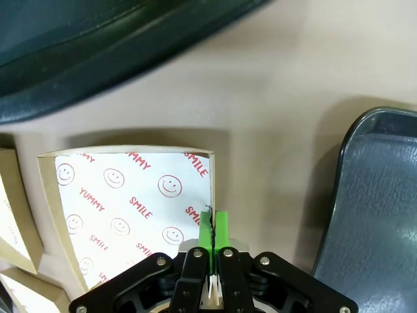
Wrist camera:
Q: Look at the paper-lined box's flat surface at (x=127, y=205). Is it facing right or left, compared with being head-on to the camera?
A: left
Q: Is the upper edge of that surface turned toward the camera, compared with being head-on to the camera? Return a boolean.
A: true
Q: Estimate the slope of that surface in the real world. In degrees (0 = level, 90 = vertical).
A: 3 degrees
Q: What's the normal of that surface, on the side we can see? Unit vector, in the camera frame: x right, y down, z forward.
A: x=-0.08, y=0.28, z=-0.96
